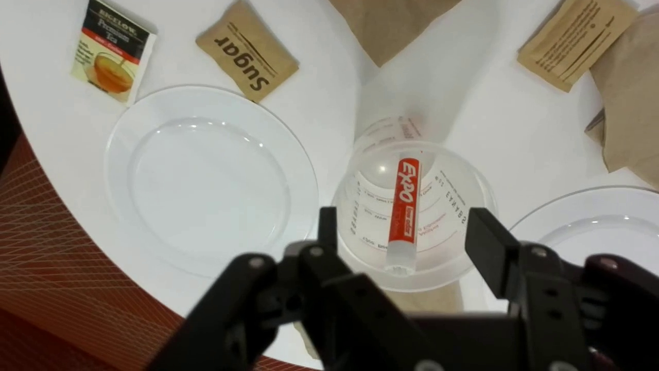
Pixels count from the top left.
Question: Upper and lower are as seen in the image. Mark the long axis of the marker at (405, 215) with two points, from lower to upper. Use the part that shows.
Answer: (400, 274) and (410, 158)

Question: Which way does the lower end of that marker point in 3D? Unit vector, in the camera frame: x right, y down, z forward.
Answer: x=-0.18, y=0.83, z=-0.53

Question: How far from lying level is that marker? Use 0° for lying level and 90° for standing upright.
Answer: 58 degrees

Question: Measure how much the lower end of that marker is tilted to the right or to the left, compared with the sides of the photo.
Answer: 5 degrees to the left

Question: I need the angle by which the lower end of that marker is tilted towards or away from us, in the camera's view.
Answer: 30 degrees towards us

